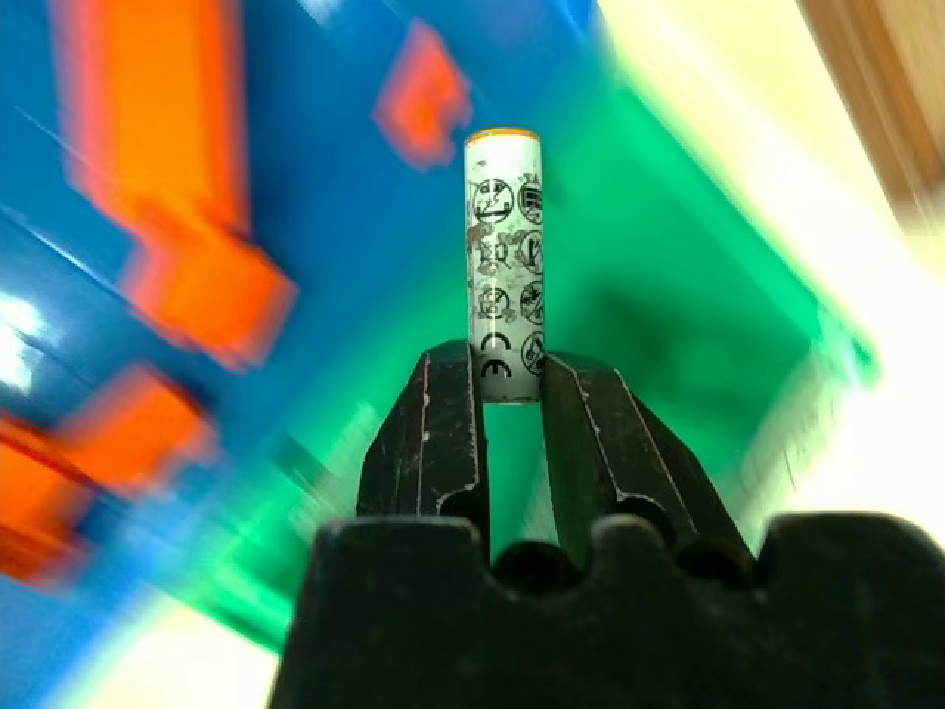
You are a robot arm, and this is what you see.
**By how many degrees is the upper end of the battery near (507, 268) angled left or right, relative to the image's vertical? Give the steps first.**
Ends: upper (502, 128); lower (511, 401)
Result: 2 degrees left

